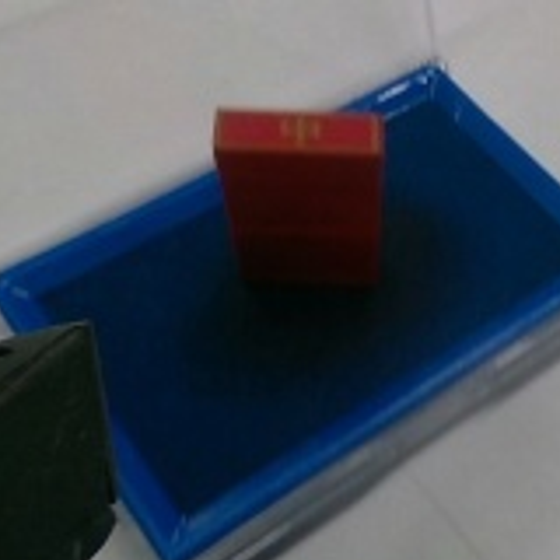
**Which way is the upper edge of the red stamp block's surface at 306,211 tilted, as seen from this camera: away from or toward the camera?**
toward

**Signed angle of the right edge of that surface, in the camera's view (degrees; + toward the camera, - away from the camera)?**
6

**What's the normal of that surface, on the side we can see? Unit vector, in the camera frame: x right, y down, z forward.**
(-0.08, 0.79, -0.60)

